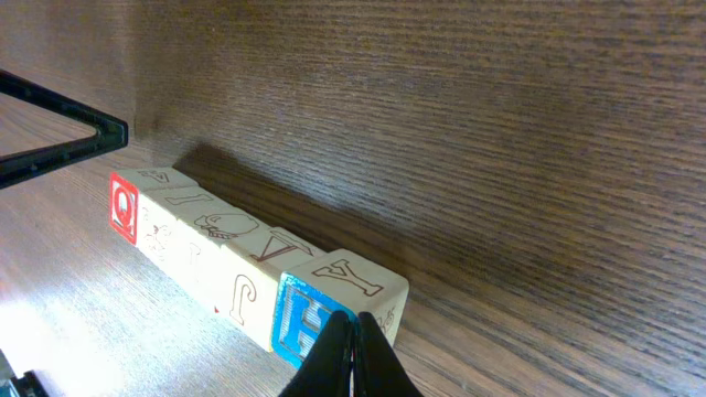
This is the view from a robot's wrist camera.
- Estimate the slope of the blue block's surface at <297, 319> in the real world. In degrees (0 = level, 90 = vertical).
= 4 degrees
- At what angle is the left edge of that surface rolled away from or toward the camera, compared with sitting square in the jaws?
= away by 34 degrees
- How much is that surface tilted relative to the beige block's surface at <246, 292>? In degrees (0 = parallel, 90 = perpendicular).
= 1 degree
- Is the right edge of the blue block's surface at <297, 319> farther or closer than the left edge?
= closer
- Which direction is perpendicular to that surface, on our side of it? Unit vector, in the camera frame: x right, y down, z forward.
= (-0.55, 0.06, -0.83)
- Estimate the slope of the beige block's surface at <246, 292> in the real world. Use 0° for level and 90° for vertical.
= 4 degrees
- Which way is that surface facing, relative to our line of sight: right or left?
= left
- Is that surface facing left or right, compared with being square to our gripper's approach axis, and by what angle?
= left by 36 degrees
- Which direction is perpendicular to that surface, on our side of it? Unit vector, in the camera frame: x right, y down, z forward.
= (-0.57, 0.06, -0.82)
